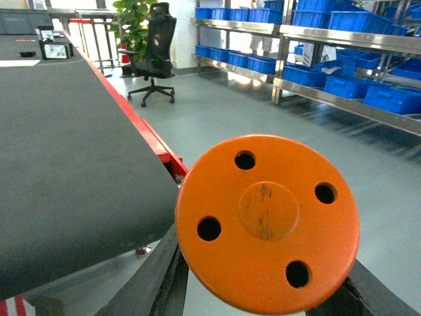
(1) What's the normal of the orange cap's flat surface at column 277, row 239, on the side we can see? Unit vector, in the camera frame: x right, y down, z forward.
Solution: x=-0.03, y=-0.20, z=-0.98
